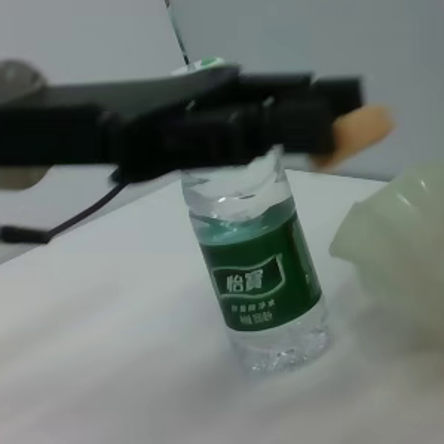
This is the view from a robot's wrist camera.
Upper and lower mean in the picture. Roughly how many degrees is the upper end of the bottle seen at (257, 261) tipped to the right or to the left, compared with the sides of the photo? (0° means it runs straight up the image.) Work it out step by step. Ends: upper (225, 158); lower (292, 369)
Result: 18° to the left.
